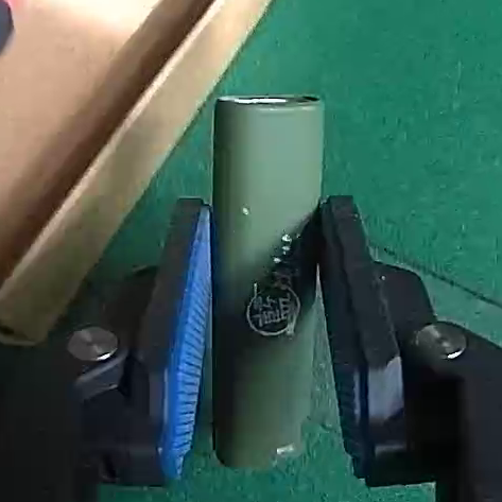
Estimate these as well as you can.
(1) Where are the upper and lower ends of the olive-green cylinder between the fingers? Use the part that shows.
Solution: (265, 96) and (261, 468)
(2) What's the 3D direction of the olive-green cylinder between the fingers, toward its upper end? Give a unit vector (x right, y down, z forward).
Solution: [0.01, -0.95, -0.30]
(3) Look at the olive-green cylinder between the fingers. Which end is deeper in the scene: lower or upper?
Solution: lower
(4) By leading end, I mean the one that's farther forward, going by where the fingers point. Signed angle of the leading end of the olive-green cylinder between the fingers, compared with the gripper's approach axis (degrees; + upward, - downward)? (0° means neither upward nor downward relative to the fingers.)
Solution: 75
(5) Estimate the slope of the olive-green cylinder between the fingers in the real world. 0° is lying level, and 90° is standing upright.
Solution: 37 deg
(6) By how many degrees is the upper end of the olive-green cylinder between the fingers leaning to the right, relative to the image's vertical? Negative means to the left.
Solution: 1
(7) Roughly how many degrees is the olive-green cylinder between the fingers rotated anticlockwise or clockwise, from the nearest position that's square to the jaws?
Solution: 1 deg clockwise
